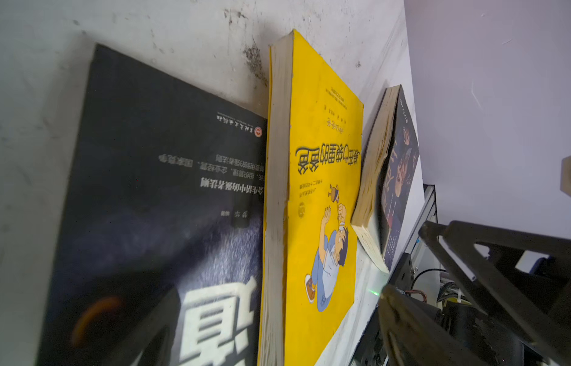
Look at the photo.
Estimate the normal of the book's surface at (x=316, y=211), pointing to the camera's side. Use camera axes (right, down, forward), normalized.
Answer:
x=0.81, y=0.03, z=-0.59
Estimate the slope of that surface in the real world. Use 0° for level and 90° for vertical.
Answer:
9°
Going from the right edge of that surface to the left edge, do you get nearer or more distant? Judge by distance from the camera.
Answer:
nearer
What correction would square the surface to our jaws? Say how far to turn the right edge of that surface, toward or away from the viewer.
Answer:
turn it toward the viewer by 52°
